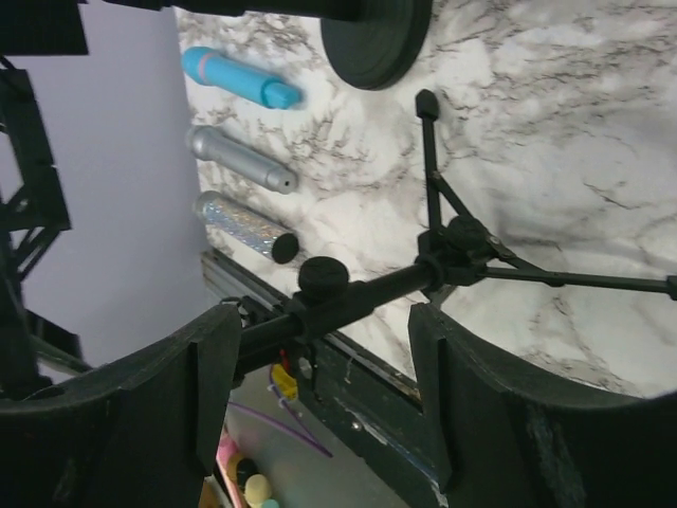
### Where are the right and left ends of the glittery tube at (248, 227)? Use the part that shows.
(295, 255) and (198, 197)

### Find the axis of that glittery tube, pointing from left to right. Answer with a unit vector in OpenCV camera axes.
x=0.63, y=0.33, z=-0.71

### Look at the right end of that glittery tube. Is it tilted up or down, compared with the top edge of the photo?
Down.

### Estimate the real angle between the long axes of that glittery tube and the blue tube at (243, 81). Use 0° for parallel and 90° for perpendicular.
10°.

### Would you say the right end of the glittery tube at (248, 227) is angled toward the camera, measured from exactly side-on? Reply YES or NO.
YES

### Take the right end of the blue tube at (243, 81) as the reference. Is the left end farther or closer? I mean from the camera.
Farther.

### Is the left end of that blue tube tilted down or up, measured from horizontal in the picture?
Up.

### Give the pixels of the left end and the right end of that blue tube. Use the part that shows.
(182, 58) and (299, 102)

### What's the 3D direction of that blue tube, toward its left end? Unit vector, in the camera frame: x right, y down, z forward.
x=-0.66, y=-0.45, z=0.60

